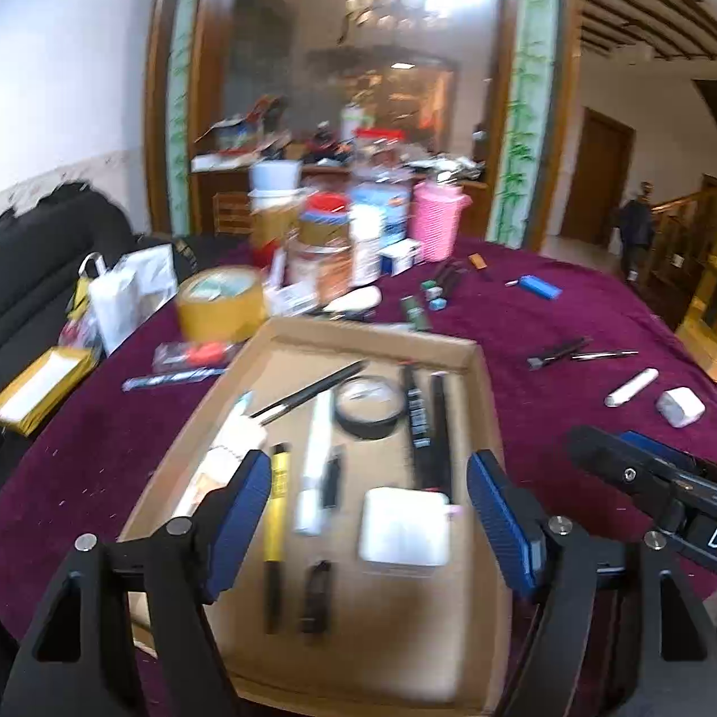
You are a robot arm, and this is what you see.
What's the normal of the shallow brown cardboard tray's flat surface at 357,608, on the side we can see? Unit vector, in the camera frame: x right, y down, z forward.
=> (0.04, -0.80, -0.60)
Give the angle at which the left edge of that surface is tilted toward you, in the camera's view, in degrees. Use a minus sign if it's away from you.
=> 2
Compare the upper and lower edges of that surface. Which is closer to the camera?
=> The lower edge.
